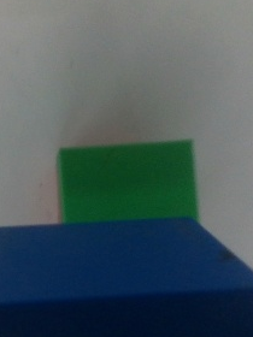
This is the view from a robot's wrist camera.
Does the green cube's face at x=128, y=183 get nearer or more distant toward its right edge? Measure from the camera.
more distant

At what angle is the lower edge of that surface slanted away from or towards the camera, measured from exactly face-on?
towards by 1°

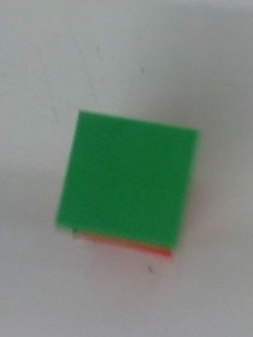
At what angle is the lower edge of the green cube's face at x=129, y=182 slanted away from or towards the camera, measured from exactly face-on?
towards by 5°

